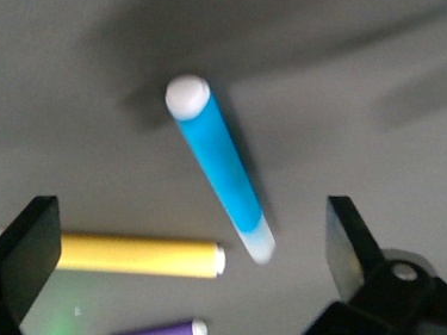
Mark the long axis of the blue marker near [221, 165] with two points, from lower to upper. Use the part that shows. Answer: [269, 261] and [178, 77]
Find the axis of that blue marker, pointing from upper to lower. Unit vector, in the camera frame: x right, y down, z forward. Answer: (0.26, 0.51, 0.82)
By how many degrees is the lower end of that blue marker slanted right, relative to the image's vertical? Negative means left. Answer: 26
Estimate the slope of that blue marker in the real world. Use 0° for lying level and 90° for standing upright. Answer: 0 degrees
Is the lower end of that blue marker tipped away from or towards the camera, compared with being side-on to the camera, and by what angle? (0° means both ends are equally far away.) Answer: 59 degrees away
